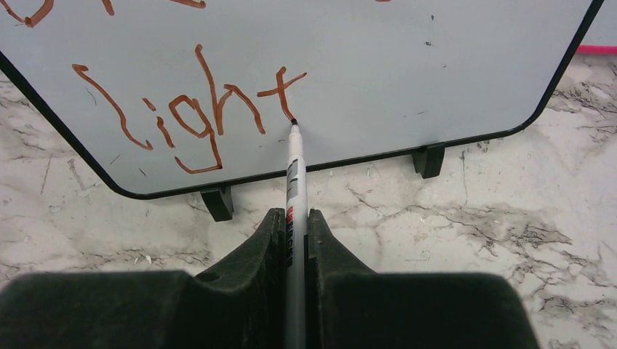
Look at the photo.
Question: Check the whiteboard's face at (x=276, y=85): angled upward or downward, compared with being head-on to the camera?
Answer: Down

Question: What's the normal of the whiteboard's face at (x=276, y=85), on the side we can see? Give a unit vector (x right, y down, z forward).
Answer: [0.13, 0.72, -0.68]

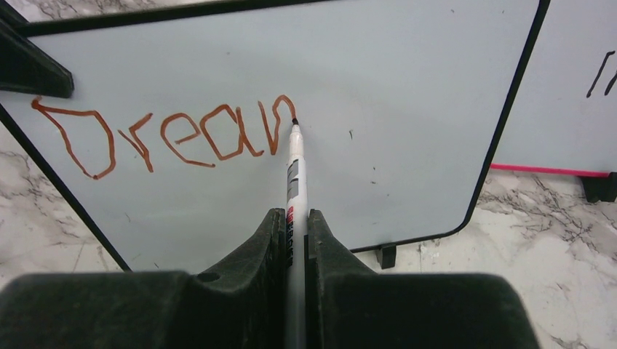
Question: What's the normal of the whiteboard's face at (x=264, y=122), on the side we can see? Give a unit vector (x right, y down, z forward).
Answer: [0.13, 0.62, -0.77]

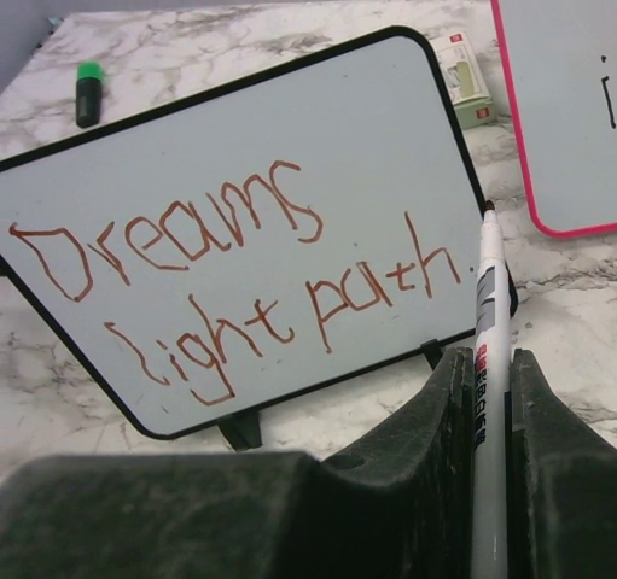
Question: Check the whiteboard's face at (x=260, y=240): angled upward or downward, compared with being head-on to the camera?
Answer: Down

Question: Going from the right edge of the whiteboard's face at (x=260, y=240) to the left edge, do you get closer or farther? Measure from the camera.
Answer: Farther

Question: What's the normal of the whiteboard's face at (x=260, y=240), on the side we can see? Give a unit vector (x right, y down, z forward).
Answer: [-0.17, 0.41, -0.89]

